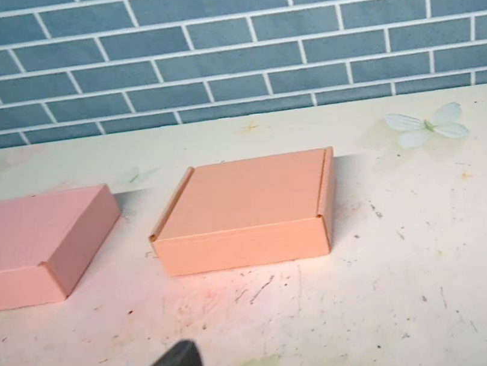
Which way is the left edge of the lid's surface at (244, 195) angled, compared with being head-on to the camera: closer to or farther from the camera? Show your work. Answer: Normal (right, down, forward): (-0.30, -0.78, -0.55)
Result: Farther from the camera.
